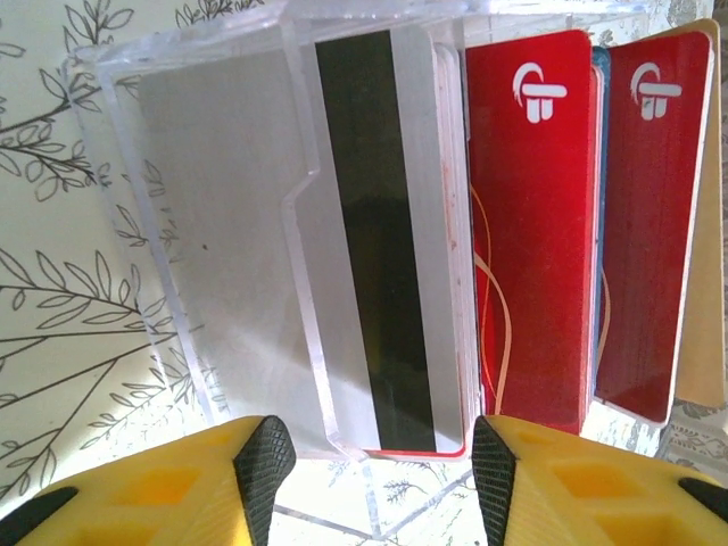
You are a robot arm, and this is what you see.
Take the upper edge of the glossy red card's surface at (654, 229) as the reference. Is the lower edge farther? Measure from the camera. yes
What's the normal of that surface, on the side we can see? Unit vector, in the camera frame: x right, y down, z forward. [-0.57, 0.34, -0.74]
